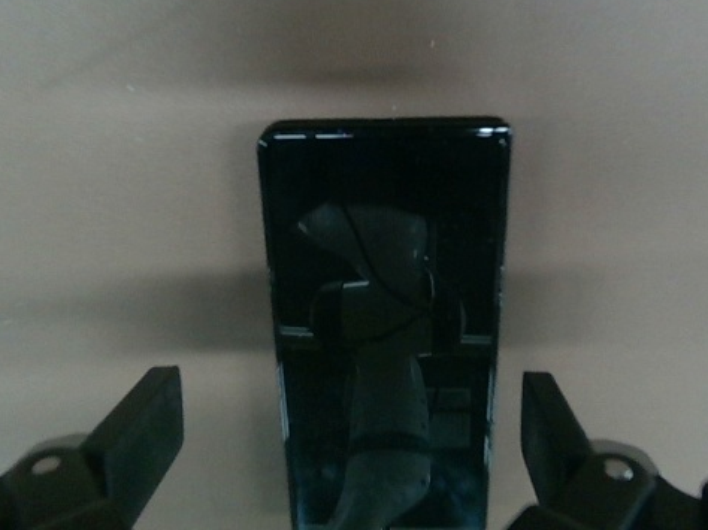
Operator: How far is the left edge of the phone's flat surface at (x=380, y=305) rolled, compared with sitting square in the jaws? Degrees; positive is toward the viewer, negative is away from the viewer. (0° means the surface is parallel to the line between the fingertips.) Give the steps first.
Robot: Normal (right, down, forward): (-0.01, 0.46, -0.89)
Line between the fingertips: (1.00, -0.01, -0.06)
Result: 2
